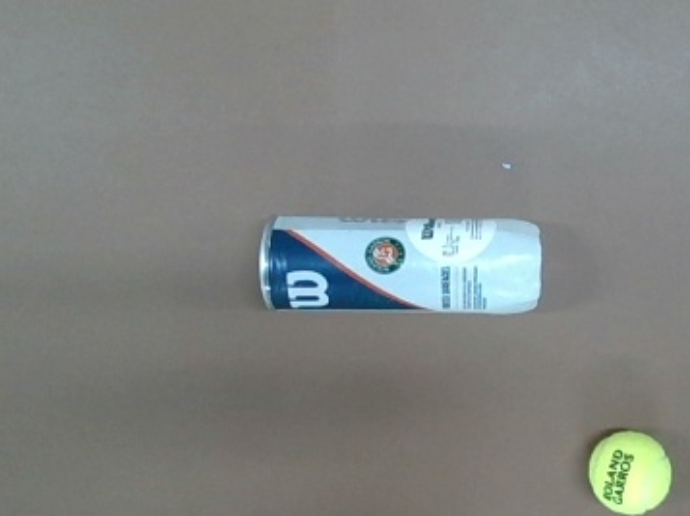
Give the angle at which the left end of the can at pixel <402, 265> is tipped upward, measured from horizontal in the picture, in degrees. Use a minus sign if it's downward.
2
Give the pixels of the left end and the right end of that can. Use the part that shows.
<259, 260> and <540, 270>
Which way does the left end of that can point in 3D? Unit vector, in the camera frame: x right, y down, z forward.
[-0.99, -0.03, 0.16]
